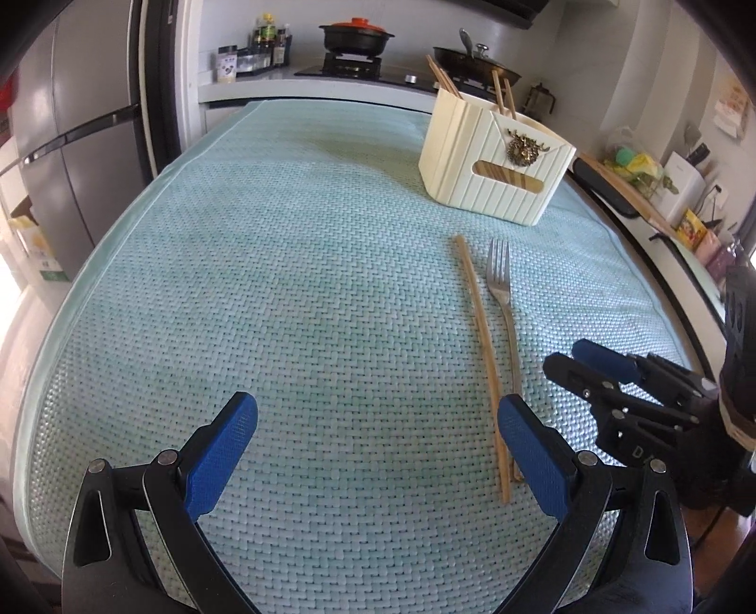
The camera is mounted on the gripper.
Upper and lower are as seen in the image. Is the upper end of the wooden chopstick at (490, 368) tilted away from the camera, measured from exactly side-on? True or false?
True.
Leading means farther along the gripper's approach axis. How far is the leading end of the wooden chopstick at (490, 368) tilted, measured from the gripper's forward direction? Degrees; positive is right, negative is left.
3
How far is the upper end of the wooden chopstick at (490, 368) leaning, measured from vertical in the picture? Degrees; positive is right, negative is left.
-10
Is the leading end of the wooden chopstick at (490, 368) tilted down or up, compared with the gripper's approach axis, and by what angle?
Up by 36°.
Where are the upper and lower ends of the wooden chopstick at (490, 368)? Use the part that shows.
(459, 234) and (505, 503)
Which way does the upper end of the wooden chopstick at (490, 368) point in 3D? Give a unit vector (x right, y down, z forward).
x=0.04, y=-0.77, z=0.64
